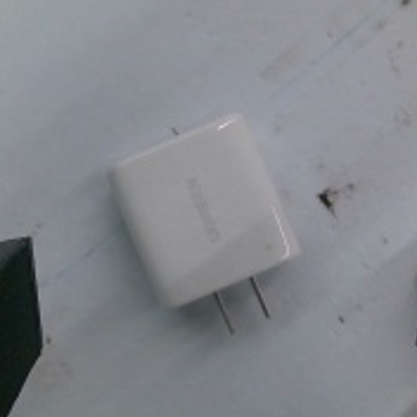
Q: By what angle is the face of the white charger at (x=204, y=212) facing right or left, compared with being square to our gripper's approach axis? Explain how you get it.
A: Normal (right, down, forward): [-0.03, -0.11, -0.99]
Fingers: [-0.04, -0.20, 0.98]
Result: left by 4°
